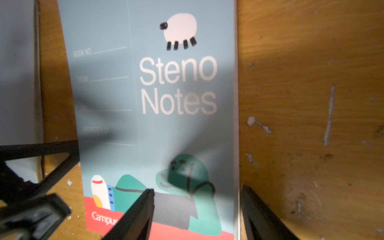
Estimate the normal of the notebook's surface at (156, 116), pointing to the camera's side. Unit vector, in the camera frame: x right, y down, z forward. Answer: [-0.31, 0.13, -0.94]
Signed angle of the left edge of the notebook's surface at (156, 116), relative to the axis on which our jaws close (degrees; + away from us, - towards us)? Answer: 17
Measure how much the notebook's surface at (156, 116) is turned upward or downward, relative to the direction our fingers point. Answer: 19 degrees up
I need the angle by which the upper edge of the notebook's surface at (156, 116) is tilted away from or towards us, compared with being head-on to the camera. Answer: 7 degrees towards
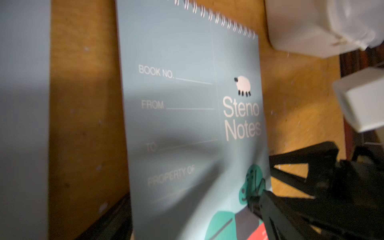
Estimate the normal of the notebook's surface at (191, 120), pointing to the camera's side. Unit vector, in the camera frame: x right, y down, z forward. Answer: [0.54, -0.07, -0.84]
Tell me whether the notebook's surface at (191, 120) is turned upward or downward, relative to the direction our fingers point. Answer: Up
